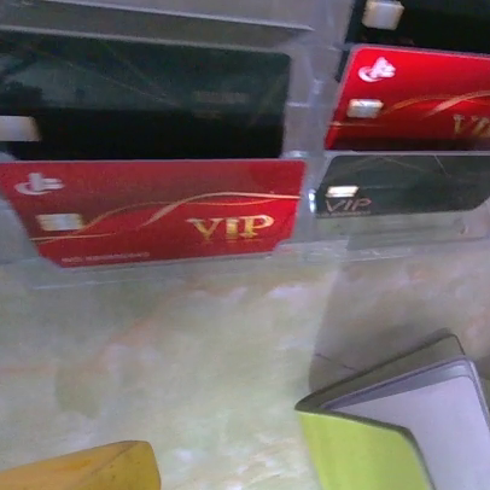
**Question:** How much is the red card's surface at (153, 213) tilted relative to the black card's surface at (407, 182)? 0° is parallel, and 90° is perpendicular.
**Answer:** 13°

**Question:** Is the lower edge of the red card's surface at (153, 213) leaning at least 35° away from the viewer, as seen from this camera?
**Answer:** Yes

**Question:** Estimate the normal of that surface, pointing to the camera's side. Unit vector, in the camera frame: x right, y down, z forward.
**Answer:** (0.13, 0.84, -0.53)

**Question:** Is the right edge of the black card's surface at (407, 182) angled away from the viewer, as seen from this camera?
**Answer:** Yes

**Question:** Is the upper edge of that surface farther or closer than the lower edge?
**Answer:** Closer

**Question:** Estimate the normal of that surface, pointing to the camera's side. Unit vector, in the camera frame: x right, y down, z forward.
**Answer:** (0.12, 0.93, -0.34)

